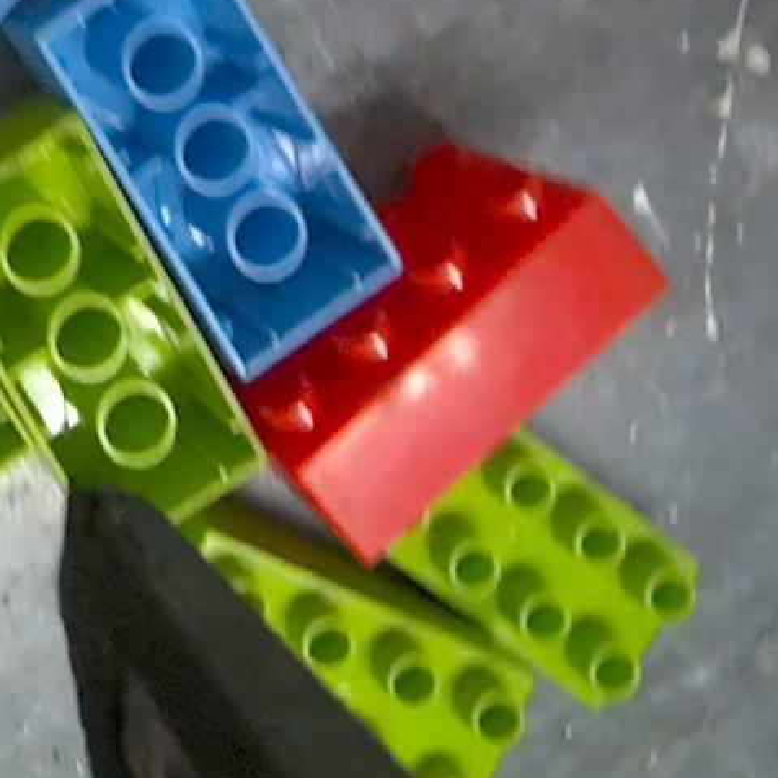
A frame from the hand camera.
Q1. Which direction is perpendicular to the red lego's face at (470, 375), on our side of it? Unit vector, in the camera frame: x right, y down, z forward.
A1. (0.53, 0.37, -0.77)

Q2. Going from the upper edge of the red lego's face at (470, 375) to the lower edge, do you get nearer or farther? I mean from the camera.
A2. farther

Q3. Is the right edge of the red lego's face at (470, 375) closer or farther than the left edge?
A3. farther

